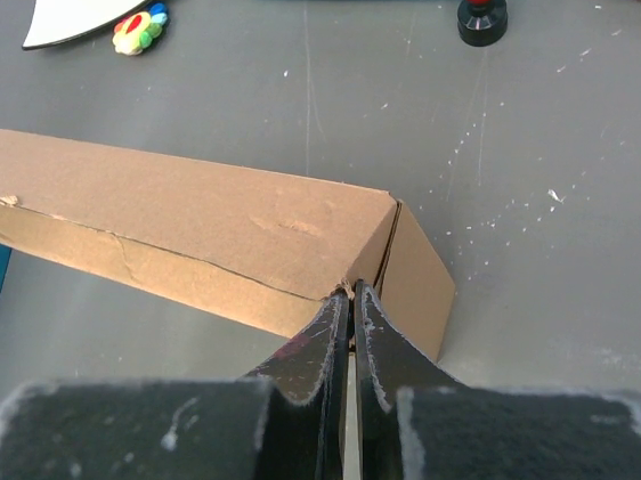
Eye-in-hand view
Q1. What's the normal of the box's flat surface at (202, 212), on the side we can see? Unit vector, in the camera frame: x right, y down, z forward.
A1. [-0.18, -0.71, -0.69]

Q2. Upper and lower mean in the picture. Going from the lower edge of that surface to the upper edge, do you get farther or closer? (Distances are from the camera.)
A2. farther

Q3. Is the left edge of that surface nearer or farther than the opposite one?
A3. farther

